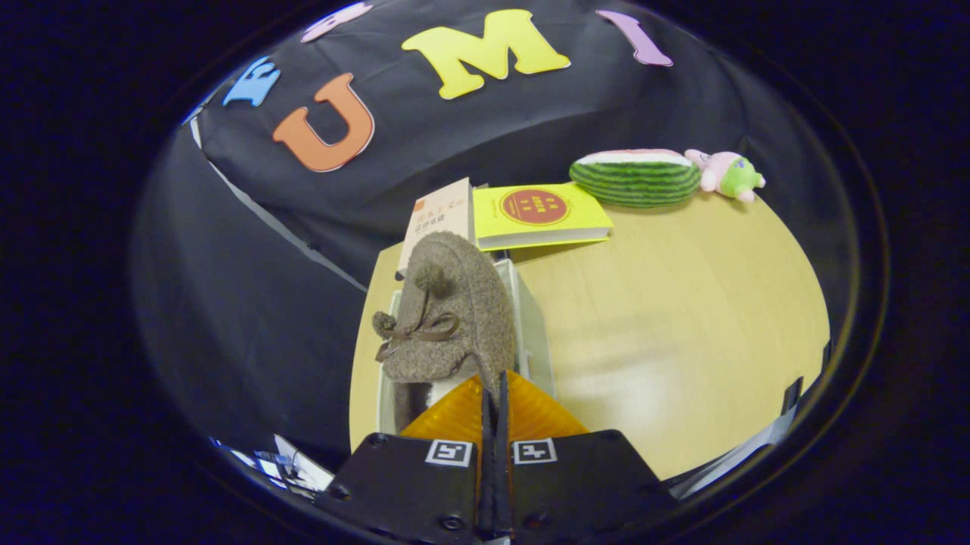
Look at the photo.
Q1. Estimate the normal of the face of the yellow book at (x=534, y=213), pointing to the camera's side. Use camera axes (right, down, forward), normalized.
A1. x=-0.07, y=-0.62, z=-0.78

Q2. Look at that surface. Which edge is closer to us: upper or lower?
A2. Lower

